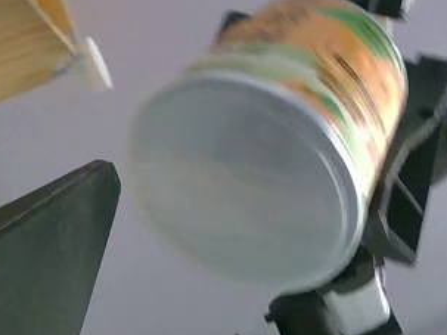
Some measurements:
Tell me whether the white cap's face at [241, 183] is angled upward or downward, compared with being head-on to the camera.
down
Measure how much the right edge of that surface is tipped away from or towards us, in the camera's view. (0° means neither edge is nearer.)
26 degrees towards
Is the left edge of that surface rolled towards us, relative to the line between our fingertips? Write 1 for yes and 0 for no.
0
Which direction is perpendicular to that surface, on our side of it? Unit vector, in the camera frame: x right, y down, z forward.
x=-0.41, y=0.47, z=-0.78
